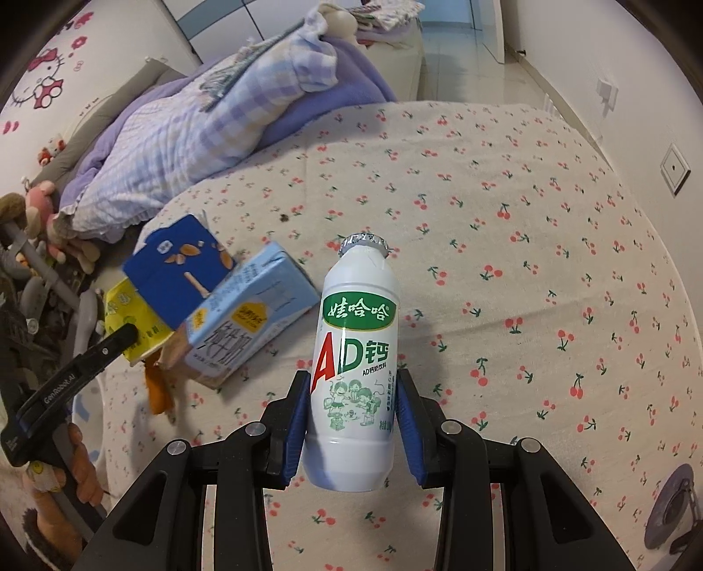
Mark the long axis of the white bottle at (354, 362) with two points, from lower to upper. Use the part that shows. (341, 491) and (365, 232)
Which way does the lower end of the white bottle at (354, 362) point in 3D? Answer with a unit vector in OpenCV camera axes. (-0.09, 0.89, -0.44)
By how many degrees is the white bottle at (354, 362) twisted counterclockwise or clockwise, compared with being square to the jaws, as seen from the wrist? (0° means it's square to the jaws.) CW by 6°.
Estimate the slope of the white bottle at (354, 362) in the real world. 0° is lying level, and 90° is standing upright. 0°.
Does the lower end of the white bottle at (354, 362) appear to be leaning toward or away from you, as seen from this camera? Toward.
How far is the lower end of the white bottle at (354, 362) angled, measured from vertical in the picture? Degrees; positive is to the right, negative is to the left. -5
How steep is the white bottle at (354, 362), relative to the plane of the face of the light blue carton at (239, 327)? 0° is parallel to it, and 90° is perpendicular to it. 45°.
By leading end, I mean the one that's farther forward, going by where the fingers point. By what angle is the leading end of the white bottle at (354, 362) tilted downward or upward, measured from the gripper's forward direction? Up by 54°.
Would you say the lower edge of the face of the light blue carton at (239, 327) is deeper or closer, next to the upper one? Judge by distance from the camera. Deeper.
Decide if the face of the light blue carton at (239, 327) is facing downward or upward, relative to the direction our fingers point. Down.
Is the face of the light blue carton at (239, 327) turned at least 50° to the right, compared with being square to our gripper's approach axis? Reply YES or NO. NO
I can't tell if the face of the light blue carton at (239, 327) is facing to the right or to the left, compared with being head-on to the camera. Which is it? Right.
